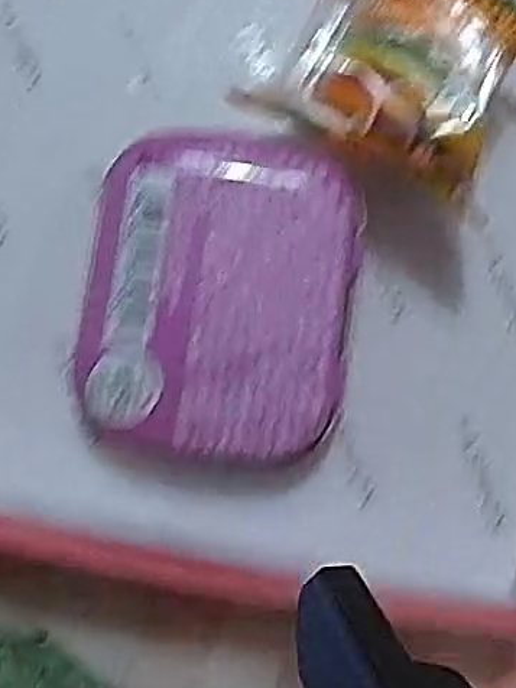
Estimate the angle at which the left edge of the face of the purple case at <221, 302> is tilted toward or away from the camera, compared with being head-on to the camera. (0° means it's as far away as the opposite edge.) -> 2 degrees away from the camera.
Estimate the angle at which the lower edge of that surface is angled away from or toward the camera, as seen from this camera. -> 8 degrees toward the camera.
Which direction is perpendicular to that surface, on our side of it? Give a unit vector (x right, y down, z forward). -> x=0.01, y=-0.09, z=-1.00
